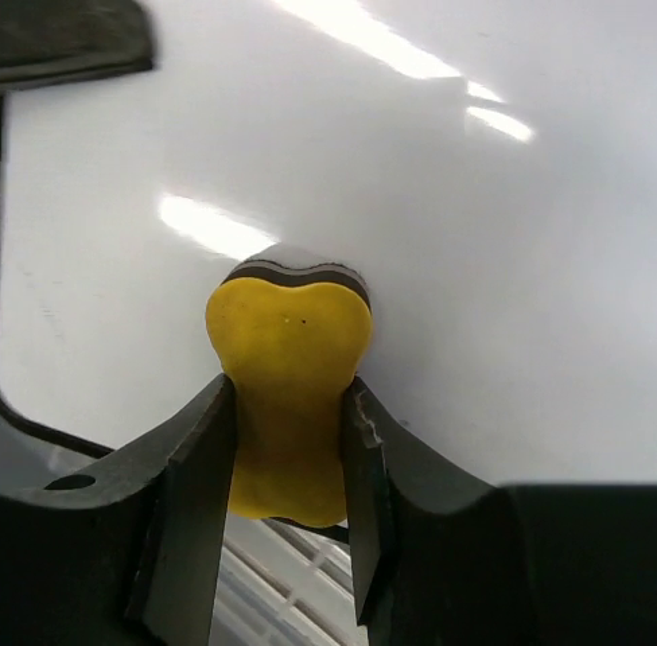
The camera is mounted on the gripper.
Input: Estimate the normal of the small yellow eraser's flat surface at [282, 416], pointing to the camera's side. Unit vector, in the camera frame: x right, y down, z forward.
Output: (-0.03, 0.44, -0.90)
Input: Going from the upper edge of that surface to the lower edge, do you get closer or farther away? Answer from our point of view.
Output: farther away
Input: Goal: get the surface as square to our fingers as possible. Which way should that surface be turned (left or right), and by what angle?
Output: turn it right by 3°
